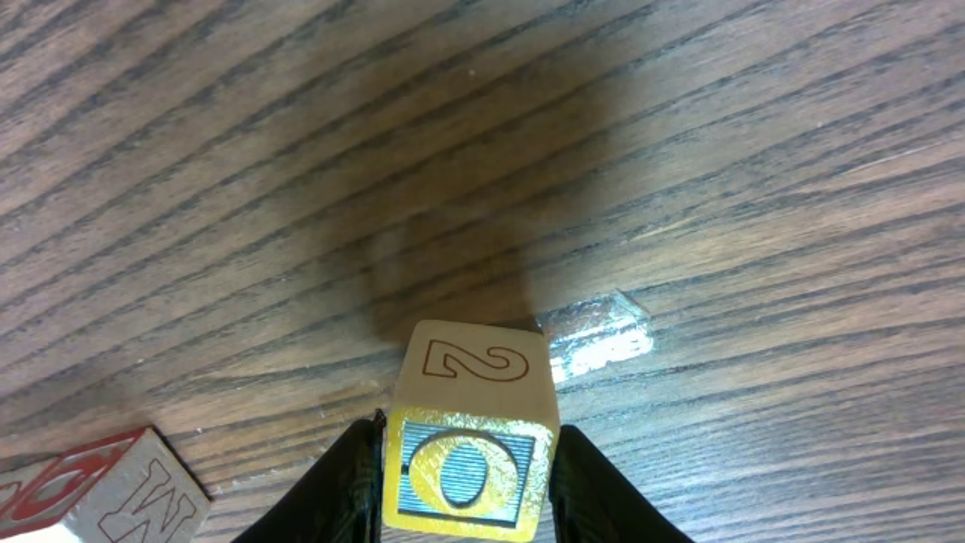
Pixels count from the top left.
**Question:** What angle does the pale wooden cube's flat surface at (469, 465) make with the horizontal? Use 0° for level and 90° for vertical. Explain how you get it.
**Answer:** Normal (right, down, forward): [-0.05, 0.29, -0.96]
Up: [-0.03, 0.41, -0.91]
Result: 7°

